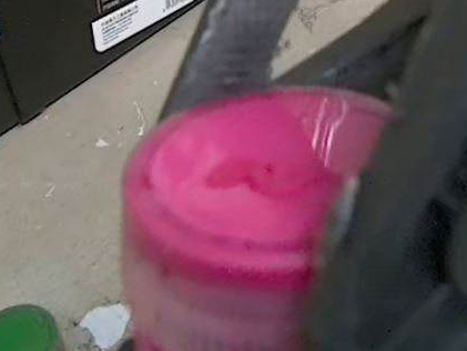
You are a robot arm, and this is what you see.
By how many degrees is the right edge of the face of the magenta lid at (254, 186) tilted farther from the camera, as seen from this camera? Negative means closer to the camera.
-3
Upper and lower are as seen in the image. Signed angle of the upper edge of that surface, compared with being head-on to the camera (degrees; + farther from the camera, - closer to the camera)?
52
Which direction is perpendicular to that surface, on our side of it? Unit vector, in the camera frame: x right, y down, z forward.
(-0.05, -0.79, -0.61)
